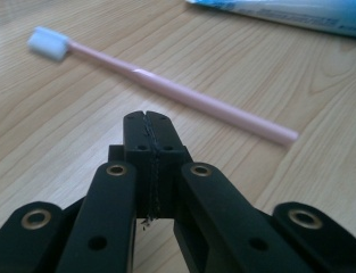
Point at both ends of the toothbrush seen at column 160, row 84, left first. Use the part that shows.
column 30, row 30 and column 295, row 142
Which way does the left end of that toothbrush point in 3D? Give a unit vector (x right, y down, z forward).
x=-0.91, y=-0.41, z=-0.09
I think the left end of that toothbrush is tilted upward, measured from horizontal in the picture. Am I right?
yep
